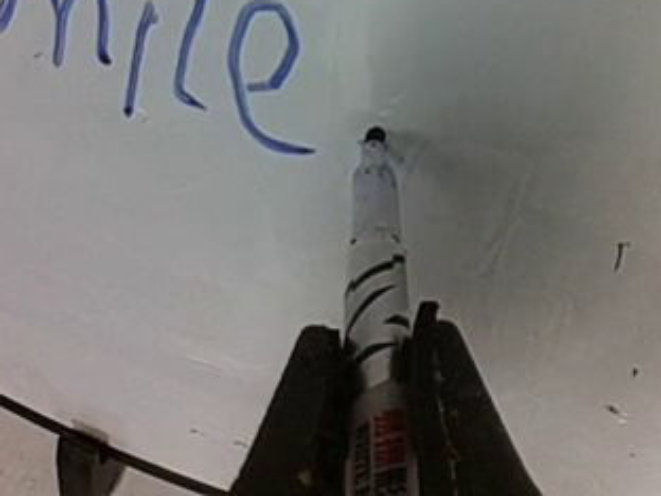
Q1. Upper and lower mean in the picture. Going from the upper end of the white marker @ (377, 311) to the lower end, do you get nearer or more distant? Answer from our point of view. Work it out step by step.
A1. Ends: lower (379, 495); upper (375, 128)
Axis, upper to lower (right, down, forward): [-0.05, 0.52, -0.85]
Result: nearer

